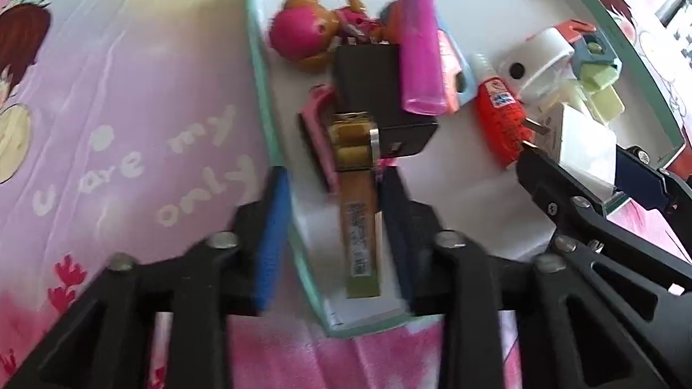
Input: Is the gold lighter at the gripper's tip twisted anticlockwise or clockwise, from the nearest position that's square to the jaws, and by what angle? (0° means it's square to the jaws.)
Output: Anticlockwise by 5 deg.
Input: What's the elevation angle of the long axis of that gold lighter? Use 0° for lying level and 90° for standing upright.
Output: 38 deg.
